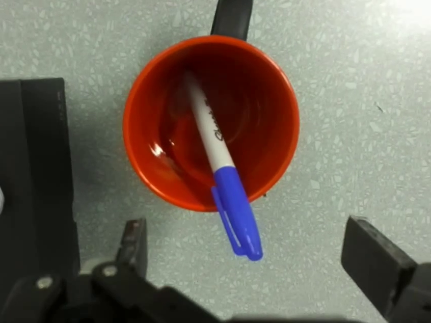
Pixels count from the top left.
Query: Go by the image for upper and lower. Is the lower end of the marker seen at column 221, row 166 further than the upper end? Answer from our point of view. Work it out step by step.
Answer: Ends: lower column 252, row 261; upper column 189, row 71
Axis, upper to lower (right, down, forward): (0.25, 0.76, -0.61)
Result: no
